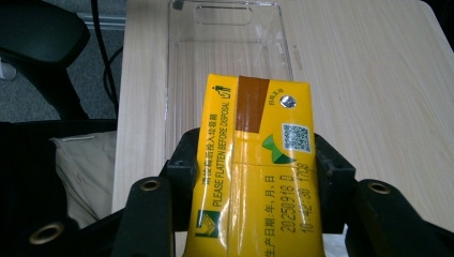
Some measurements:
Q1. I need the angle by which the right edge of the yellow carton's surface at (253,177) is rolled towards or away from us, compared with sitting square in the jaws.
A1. 1 deg towards us.

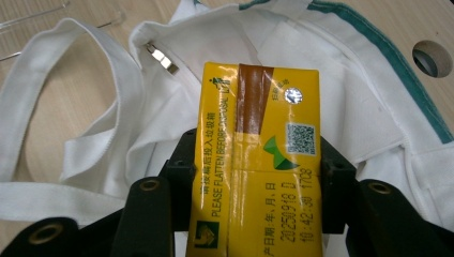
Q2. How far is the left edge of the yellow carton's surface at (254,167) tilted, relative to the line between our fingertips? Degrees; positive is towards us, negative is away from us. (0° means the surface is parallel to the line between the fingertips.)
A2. -1

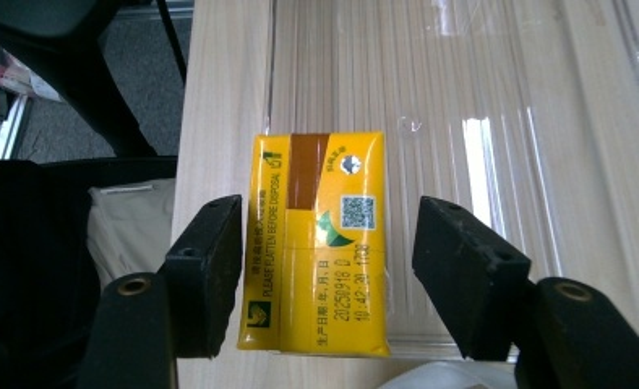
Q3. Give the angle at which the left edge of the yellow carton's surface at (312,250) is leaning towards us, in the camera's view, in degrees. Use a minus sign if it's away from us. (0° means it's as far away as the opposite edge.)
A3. -5

